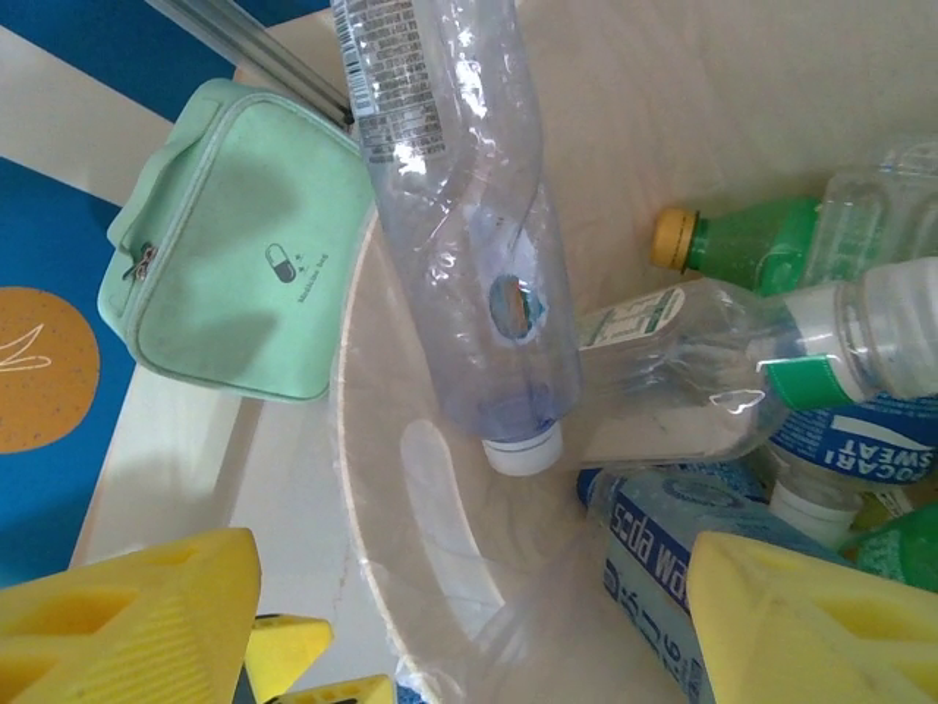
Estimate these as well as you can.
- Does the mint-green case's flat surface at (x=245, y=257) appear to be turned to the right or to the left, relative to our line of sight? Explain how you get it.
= Normal (right, down, forward): [0.71, 0.39, -0.59]
Result: to the right
